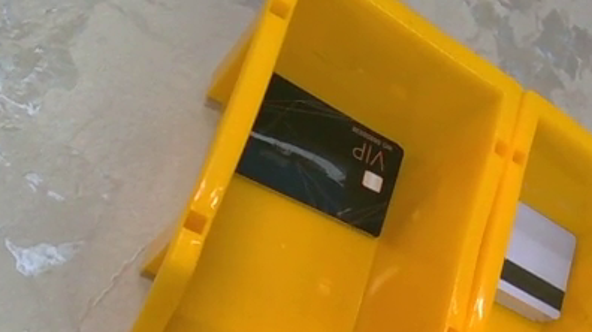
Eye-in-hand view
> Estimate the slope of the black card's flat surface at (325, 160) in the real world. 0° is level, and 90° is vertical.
2 degrees
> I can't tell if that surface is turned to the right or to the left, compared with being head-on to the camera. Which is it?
right
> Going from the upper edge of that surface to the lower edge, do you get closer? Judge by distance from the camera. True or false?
true
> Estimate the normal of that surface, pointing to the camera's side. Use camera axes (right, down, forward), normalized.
x=0.39, y=-0.29, z=-0.87
